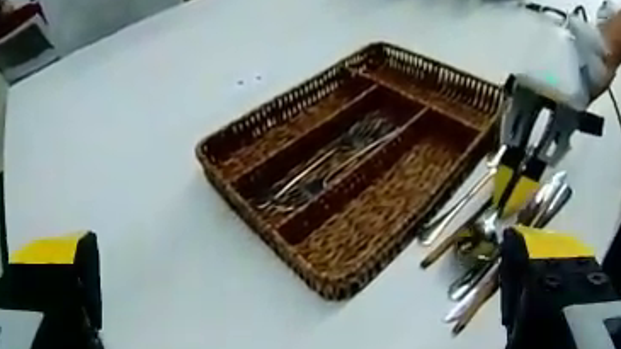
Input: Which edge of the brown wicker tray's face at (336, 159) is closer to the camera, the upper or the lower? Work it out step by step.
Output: Normal (right, down, forward): x=-0.09, y=-0.66, z=-0.75
Result: Lower
